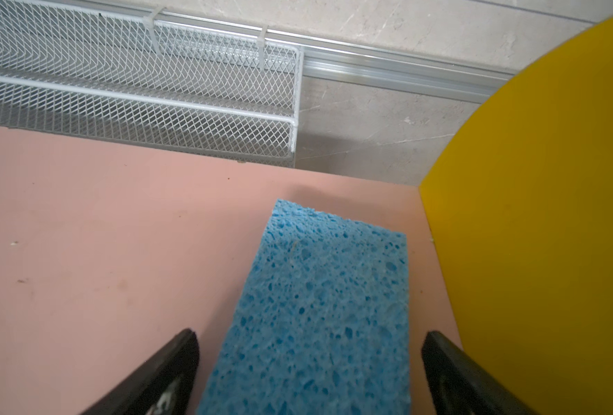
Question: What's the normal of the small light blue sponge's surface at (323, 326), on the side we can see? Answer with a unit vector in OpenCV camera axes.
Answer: [0.09, -0.60, -0.80]

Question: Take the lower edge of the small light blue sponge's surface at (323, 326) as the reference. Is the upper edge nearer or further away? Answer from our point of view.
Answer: Further away

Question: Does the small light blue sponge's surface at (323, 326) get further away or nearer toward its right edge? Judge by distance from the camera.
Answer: Further away

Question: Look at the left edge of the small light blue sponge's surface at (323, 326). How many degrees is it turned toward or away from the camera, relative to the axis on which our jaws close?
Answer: 6° toward

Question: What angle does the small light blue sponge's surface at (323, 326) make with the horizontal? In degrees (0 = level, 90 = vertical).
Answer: 2°

